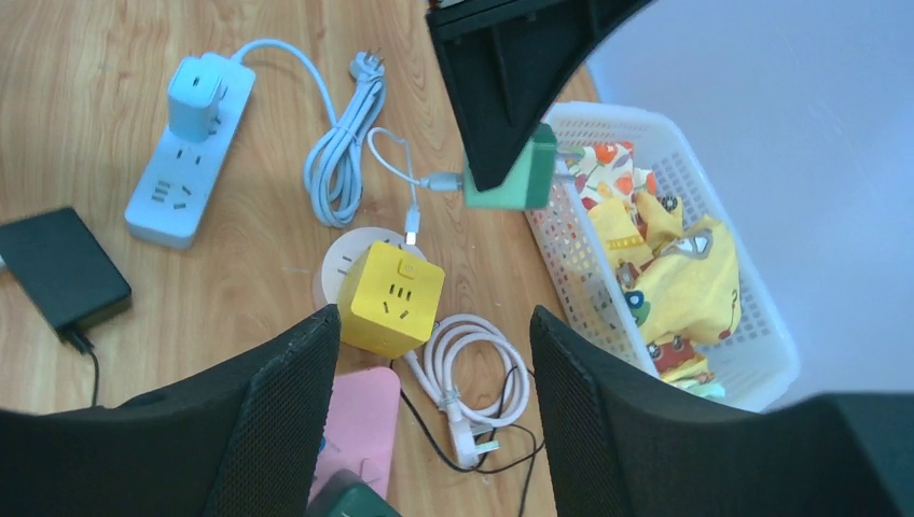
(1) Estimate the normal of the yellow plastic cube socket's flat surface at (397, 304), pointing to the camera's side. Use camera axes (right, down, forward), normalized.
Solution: [0.49, -0.37, -0.79]
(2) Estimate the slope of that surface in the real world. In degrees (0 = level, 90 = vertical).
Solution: 2°
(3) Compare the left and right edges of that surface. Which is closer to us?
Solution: The left edge
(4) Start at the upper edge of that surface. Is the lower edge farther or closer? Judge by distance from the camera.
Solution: Closer
